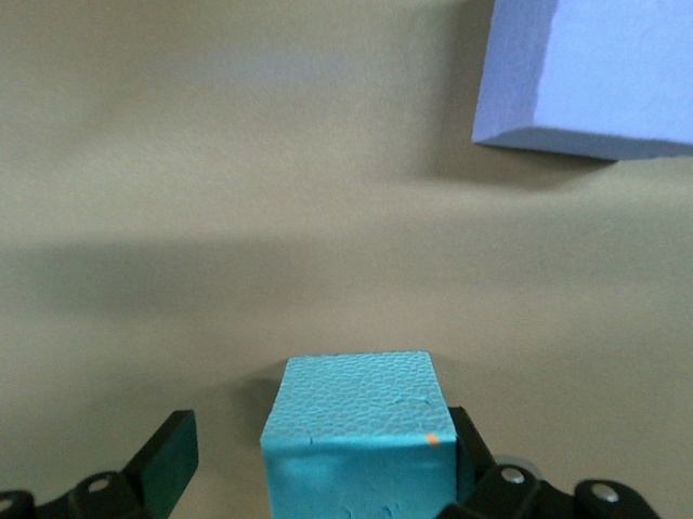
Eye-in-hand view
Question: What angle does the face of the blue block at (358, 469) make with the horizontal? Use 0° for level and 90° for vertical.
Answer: 0°

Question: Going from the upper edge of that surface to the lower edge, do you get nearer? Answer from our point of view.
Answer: No

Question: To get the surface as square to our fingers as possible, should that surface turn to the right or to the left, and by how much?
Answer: Turn it to the right by 2°

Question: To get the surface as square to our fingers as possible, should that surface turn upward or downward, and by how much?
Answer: Turn it upward by 4°

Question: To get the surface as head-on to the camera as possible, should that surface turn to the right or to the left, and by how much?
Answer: 0°

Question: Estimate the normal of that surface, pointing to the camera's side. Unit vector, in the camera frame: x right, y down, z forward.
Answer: (-0.03, 0.18, -0.98)

